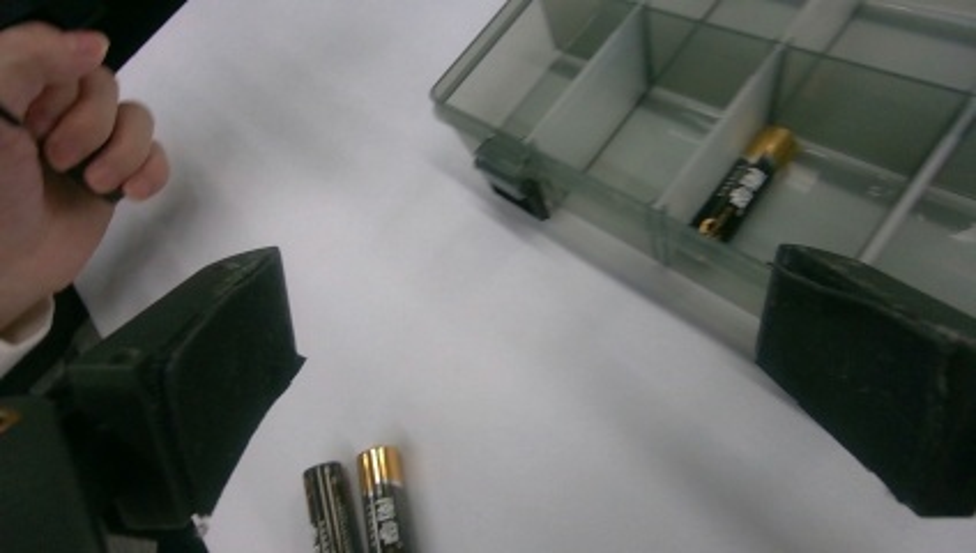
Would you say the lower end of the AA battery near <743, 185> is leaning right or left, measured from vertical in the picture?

left

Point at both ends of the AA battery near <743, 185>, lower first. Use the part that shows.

<705, 236> and <786, 129>

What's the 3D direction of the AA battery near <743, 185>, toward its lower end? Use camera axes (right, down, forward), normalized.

x=-0.60, y=0.80, z=0.01

